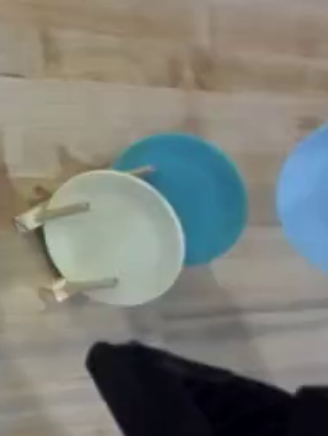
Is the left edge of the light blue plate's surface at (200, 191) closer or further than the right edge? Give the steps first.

Normal (right, down, forward): x=-0.46, y=0.34, z=-0.82
Result: Further.

